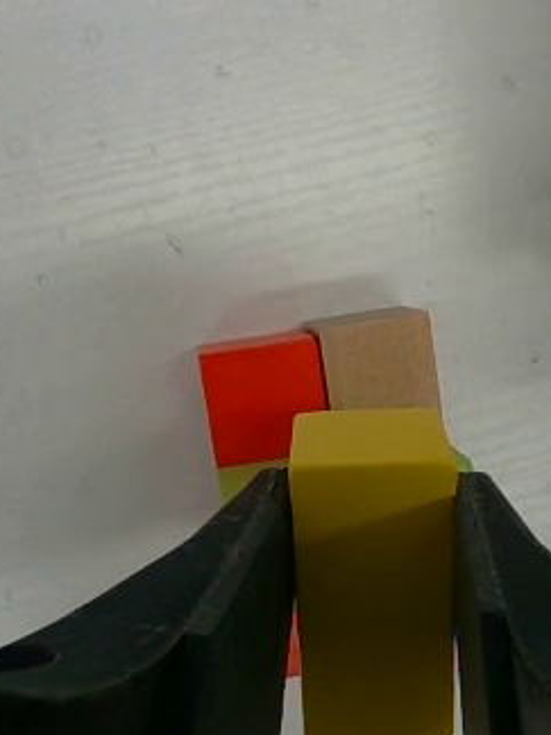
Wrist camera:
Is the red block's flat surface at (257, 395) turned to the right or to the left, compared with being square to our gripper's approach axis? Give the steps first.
Normal (right, down, forward): [0.13, 0.08, -0.99]
Fingers: [0.10, -0.73, 0.68]
Result: Right.
